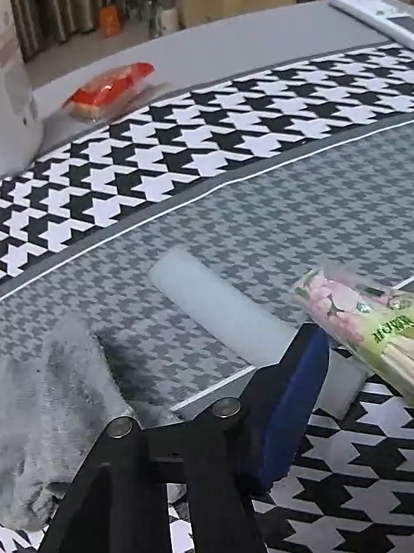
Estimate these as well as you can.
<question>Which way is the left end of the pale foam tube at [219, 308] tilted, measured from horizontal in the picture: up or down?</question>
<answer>up</answer>
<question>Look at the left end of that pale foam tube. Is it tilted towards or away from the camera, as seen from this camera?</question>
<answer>away</answer>
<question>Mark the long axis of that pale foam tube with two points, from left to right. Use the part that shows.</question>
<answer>[159, 256] and [281, 356]</answer>
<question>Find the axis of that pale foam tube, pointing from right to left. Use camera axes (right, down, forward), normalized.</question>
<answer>(-0.66, -0.51, 0.56)</answer>
